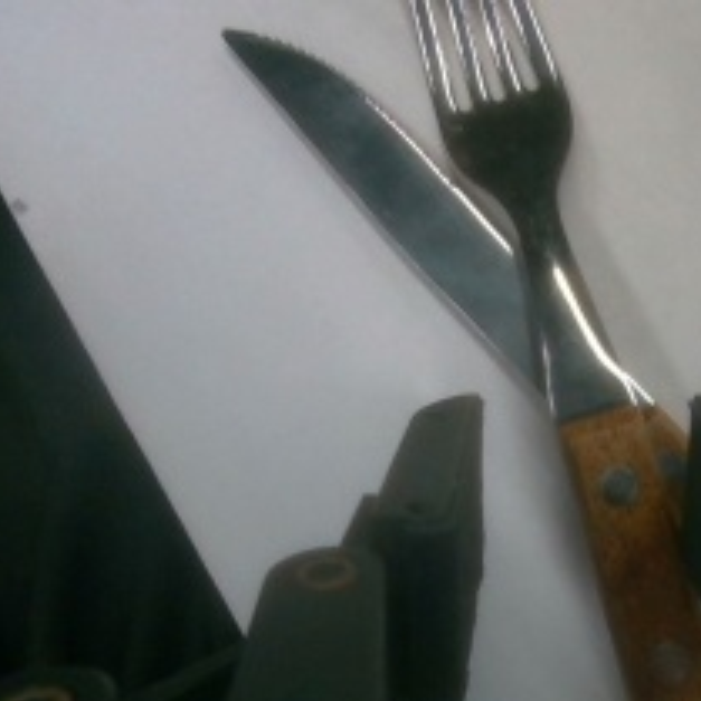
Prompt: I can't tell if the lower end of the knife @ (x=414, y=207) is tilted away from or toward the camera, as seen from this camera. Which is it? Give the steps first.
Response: Ends: lower (x=559, y=371); upper (x=242, y=13)
Axis, upper to lower (right, down, forward): x=0.59, y=0.73, z=-0.34
Result: toward the camera

